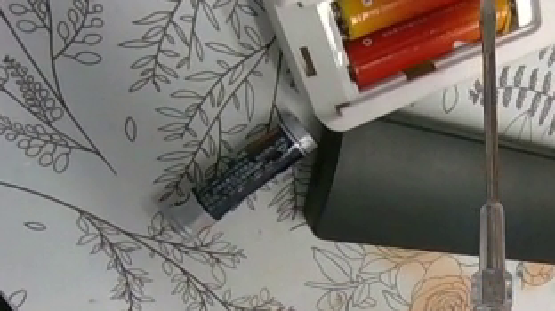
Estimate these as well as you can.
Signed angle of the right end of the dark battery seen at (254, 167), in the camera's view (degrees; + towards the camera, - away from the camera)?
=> 5
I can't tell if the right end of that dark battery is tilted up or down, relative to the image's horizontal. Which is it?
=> Up.
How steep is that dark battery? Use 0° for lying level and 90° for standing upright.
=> 0°.
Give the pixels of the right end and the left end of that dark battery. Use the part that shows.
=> (305, 127) and (202, 207)
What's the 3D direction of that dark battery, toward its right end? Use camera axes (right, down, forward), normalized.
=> (0.78, -0.62, -0.06)
